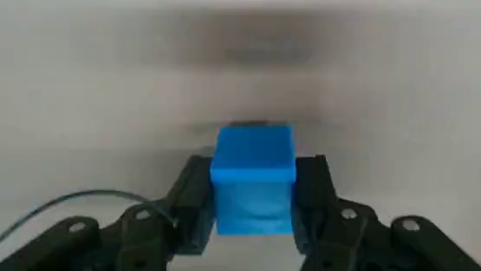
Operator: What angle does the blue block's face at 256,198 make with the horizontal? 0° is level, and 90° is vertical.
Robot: 4°
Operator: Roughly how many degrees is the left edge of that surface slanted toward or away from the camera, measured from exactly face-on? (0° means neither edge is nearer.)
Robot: 4° away
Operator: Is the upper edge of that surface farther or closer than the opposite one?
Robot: closer
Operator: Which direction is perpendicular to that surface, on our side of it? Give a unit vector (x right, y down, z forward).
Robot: (-0.10, 0.46, -0.88)
